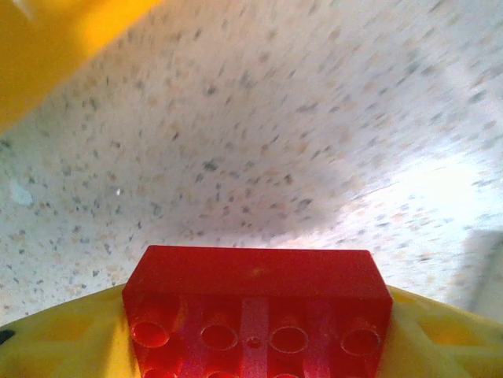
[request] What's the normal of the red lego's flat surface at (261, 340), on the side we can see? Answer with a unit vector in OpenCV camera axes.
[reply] x=-0.04, y=0.25, z=-0.97
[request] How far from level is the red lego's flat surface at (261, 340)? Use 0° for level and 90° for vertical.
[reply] 6°.
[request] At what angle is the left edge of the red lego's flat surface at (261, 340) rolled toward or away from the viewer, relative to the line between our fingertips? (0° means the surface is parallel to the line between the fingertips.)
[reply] 1° away.
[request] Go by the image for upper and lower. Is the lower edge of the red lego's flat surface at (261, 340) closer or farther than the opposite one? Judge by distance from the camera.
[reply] Farther.
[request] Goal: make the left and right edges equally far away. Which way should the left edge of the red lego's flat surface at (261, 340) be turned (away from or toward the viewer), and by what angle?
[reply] Turn it 1° toward the viewer.
